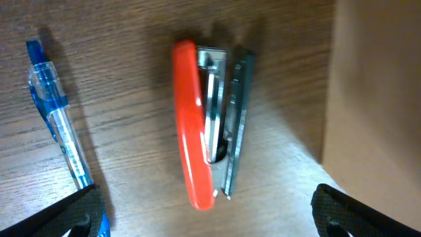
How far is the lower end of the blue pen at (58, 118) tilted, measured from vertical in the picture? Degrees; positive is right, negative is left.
23
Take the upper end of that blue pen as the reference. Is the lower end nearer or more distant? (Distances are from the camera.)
More distant.
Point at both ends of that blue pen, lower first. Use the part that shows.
(86, 186) and (26, 41)
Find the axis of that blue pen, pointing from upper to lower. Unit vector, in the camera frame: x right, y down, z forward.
[0.07, 0.90, 0.42]
